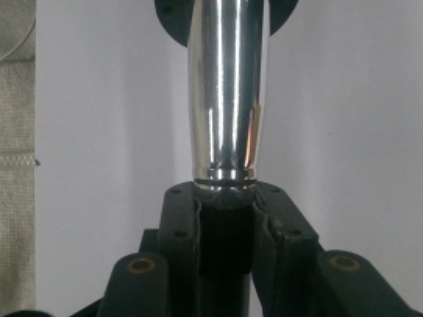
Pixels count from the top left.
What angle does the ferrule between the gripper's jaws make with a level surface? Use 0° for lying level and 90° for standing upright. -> 24°
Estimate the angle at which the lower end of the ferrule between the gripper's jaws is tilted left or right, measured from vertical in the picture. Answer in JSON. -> {"direction": "left", "degrees": 2}
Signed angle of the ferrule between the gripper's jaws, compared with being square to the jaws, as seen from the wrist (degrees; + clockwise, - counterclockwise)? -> 0
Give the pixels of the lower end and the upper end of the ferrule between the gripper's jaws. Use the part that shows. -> (x=222, y=184) and (x=228, y=0)
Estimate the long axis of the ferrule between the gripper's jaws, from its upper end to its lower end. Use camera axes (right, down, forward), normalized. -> x=-0.02, y=0.96, z=0.27
